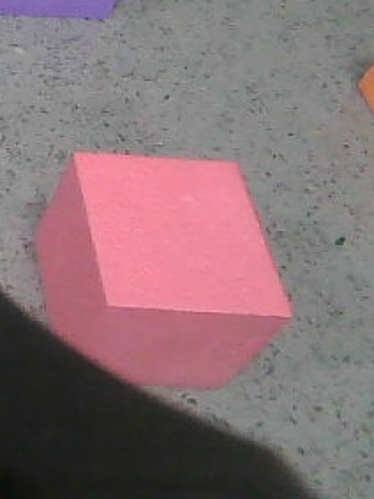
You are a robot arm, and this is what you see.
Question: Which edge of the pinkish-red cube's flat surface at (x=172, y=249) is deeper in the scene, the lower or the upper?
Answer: Upper

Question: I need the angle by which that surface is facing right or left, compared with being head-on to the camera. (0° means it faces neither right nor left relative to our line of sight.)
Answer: 23° right

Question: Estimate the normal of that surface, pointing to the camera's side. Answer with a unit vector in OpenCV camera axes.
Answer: (0.35, -0.50, -0.79)

